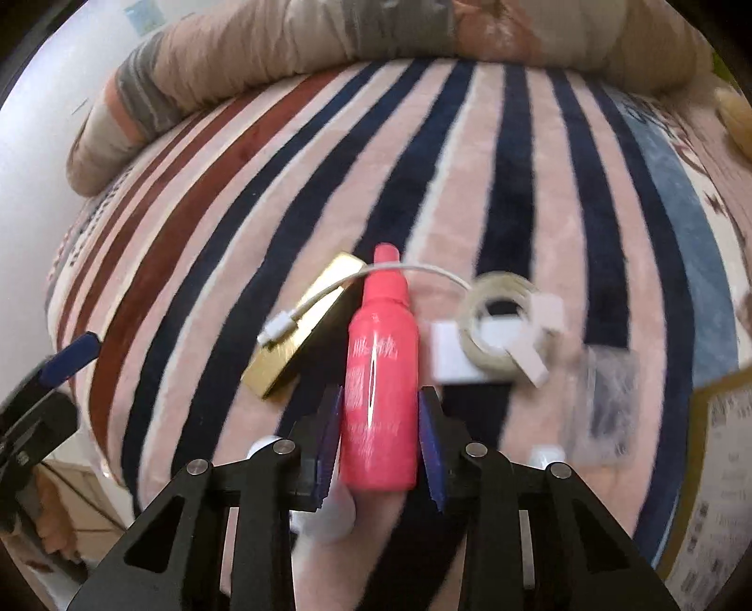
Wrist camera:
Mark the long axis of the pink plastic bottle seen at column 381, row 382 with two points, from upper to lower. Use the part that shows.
column 387, row 270 and column 374, row 492

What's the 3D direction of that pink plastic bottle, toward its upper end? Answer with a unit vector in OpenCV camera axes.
x=0.06, y=-0.87, z=0.49

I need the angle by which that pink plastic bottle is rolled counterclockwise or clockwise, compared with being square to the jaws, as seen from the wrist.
Clockwise by 5 degrees

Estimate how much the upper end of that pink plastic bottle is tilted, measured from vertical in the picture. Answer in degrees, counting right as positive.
3

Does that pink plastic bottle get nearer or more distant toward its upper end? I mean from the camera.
More distant

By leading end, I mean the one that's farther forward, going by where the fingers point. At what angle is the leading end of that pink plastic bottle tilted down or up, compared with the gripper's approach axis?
Up by 48 degrees

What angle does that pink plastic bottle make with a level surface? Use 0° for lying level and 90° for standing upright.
4 degrees

